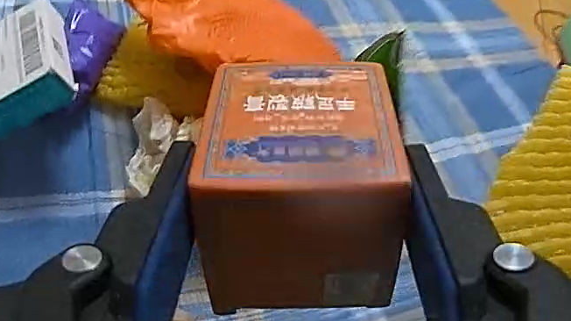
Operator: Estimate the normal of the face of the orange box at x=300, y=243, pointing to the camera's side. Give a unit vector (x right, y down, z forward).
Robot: x=-0.02, y=0.60, z=-0.80
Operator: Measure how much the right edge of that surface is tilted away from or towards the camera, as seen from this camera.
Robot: 0 deg
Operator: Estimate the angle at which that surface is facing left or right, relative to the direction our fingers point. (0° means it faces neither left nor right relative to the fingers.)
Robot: 0 deg
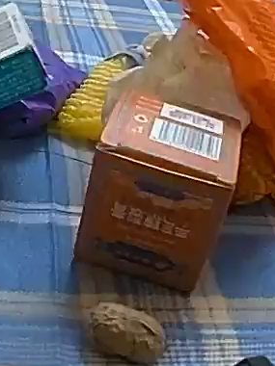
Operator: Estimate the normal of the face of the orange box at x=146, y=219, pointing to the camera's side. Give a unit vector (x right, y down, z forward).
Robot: x=-0.20, y=0.55, z=-0.81
